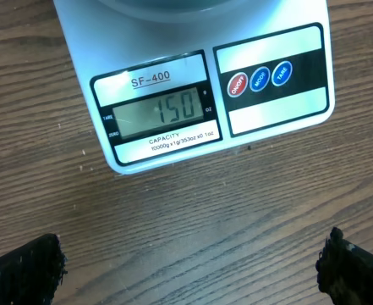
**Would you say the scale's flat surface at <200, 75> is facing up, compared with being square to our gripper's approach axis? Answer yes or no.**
yes

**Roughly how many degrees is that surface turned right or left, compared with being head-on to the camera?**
8° right

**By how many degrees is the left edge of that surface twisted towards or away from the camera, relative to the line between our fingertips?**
7° towards

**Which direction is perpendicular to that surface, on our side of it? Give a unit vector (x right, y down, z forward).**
[0.09, 0.27, -0.96]

